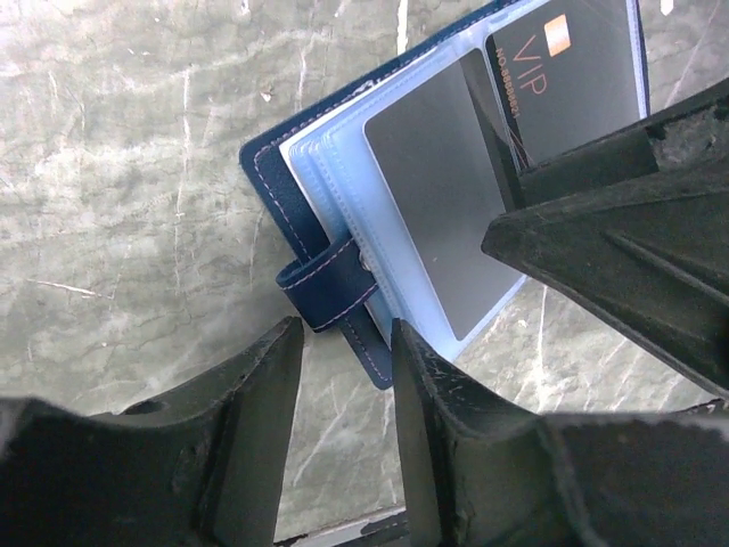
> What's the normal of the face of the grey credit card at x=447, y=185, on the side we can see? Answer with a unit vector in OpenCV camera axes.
(0.55, 0.21, -0.81)
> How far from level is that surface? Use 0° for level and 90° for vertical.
13 degrees
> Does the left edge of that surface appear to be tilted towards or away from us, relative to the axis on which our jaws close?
towards
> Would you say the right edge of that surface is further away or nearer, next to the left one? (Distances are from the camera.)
further away
